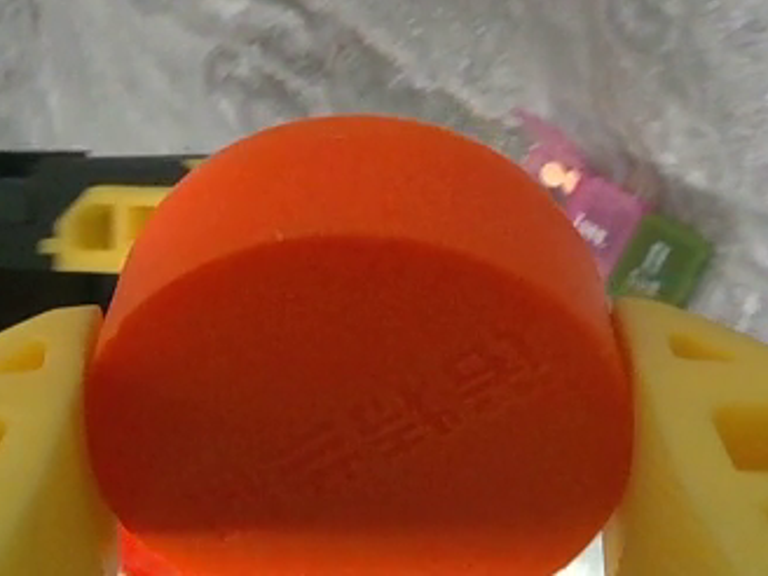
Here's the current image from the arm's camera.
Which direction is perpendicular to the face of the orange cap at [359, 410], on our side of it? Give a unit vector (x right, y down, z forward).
(0.03, 0.59, -0.81)
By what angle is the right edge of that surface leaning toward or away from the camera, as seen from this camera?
0 deg
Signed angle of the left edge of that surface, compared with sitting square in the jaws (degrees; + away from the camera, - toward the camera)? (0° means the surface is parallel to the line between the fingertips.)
1
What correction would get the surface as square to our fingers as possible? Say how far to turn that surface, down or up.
turn it 6 deg down
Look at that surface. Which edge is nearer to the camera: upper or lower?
upper
